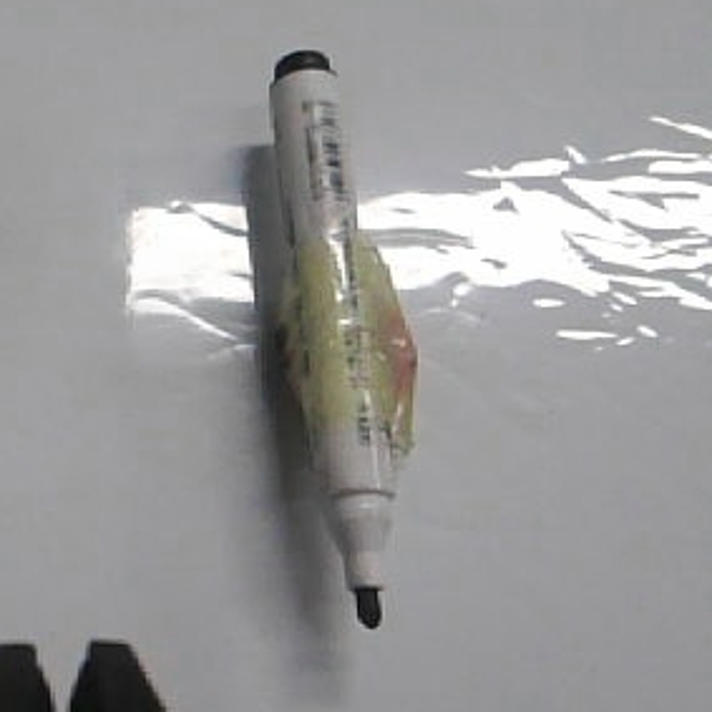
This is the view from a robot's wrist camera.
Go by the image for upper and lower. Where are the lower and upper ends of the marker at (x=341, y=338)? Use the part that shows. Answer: (x=385, y=624) and (x=299, y=51)
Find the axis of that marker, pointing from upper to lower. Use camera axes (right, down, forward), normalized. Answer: [0.14, 0.93, -0.35]
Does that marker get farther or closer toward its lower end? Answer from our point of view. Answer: Closer
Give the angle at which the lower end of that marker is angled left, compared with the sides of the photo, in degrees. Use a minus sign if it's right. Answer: -9
